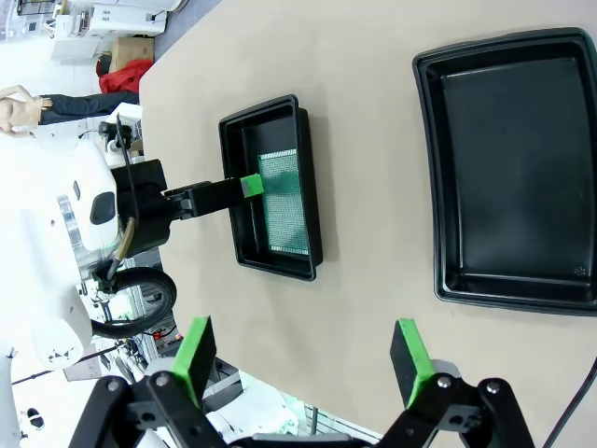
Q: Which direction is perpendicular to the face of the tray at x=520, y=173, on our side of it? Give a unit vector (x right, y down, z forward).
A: x=-0.68, y=0.18, z=-0.71
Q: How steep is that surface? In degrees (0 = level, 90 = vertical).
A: 1 degree
